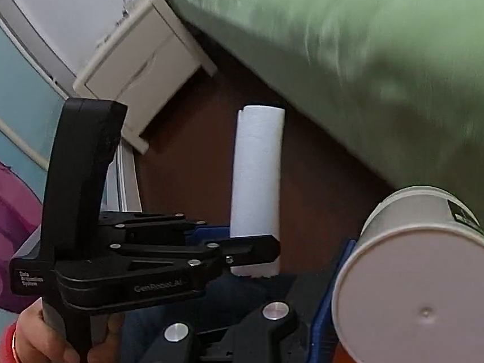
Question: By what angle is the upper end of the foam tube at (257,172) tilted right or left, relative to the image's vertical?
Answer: 3° right

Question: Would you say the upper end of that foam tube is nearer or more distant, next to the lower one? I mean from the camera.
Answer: more distant

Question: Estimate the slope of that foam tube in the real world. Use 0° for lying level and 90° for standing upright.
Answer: 22°

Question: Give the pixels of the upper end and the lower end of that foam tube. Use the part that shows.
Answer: (262,105) and (255,238)

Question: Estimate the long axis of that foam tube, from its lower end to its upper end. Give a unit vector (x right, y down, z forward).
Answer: x=0.06, y=-0.99, z=0.11

